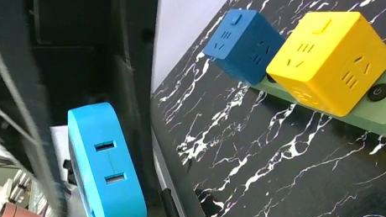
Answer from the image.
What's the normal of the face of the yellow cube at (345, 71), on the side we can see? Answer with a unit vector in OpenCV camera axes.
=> [0.41, 0.25, -0.88]
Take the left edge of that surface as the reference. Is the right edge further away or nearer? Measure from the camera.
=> further away
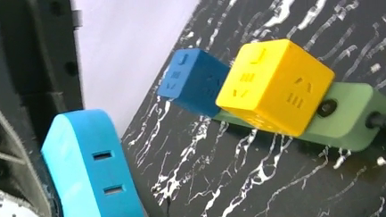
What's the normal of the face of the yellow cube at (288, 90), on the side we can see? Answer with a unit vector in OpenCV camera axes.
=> [0.48, 0.11, -0.87]
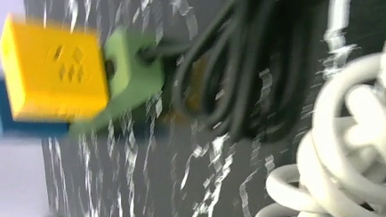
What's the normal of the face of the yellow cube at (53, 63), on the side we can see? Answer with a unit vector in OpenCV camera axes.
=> [0.49, -0.22, -0.85]
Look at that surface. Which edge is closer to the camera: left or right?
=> left
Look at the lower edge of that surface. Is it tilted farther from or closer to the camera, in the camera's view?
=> closer
